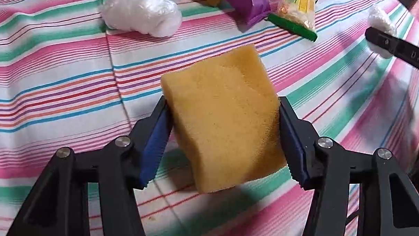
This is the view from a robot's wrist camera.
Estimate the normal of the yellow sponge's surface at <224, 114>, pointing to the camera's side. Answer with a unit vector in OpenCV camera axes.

[0.11, -0.12, -0.99]

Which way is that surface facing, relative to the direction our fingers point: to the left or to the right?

Right

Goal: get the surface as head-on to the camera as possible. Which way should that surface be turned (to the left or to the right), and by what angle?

Turn it 10 degrees left

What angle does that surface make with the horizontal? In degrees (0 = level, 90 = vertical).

17 degrees

